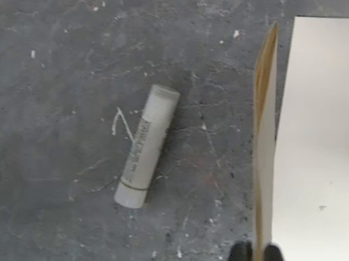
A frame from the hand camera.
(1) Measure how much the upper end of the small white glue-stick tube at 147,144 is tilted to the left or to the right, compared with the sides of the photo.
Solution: 18 deg to the right.
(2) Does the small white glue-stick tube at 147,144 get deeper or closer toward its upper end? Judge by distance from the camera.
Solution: Closer.
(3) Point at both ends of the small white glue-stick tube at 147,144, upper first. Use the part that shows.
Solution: 166,87 and 126,207
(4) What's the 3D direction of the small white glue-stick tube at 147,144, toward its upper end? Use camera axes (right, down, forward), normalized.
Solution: (0.31, -0.94, -0.17)
